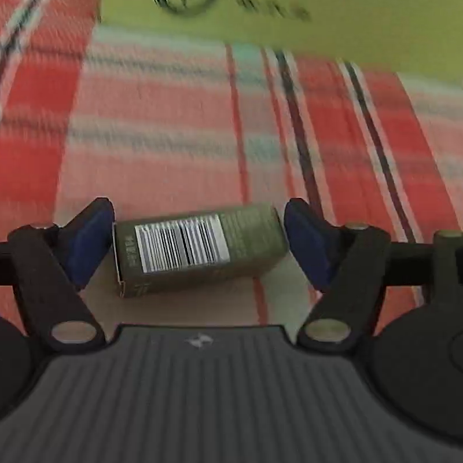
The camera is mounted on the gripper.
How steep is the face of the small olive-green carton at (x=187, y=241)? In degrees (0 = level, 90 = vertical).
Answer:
5 degrees
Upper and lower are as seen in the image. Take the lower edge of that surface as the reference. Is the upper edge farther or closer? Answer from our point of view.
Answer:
Farther
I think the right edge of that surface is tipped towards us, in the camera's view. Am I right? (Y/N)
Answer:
N
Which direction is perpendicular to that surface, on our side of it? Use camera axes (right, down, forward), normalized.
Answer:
(0.25, -0.37, -0.89)
